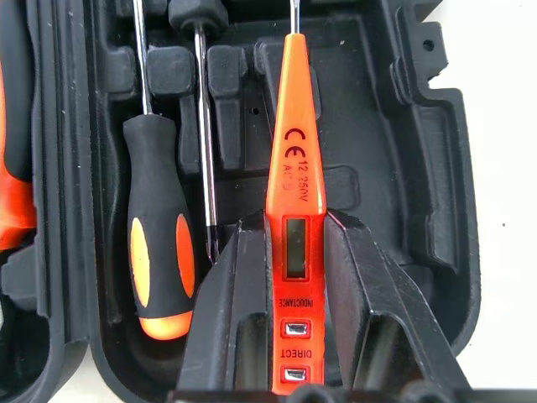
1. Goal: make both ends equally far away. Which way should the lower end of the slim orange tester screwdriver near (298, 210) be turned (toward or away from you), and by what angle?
turn it 5° toward me
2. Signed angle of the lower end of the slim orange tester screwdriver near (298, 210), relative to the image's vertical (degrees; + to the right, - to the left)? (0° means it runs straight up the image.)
0
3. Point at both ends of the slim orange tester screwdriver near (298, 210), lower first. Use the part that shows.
(298, 395) and (296, 28)
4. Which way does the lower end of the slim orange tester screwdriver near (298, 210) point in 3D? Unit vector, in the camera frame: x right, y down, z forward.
[0.01, 1.00, 0.03]
